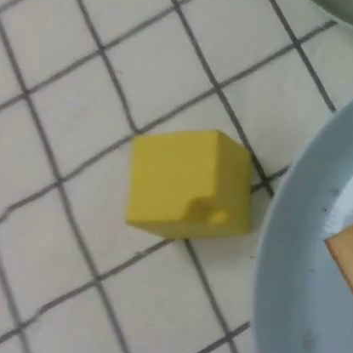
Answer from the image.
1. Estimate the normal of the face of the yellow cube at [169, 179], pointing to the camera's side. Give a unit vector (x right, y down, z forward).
x=-0.43, y=-0.21, z=-0.88
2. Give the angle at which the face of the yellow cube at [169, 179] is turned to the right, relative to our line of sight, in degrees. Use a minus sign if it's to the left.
-27
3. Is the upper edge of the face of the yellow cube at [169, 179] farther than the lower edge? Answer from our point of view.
Yes.
